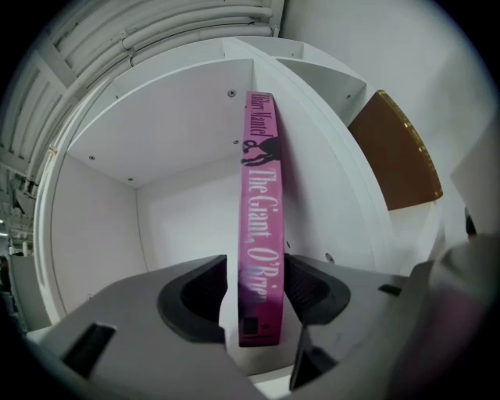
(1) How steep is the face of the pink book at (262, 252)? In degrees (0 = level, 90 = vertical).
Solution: 87 degrees.
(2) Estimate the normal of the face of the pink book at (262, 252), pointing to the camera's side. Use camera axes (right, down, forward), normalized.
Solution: (-0.03, -0.30, -0.95)
